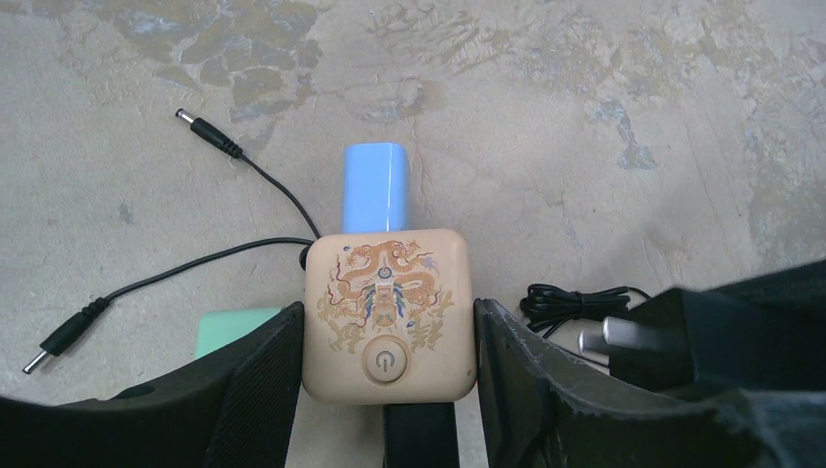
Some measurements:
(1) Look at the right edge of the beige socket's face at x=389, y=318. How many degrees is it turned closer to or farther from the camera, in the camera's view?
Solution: 7 degrees closer to the camera
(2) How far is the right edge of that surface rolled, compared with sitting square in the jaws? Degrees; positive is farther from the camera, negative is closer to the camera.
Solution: -4
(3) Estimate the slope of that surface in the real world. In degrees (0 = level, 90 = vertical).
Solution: 18 degrees
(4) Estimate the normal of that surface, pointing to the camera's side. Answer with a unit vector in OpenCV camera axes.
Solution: x=-0.07, y=-0.31, z=-0.95
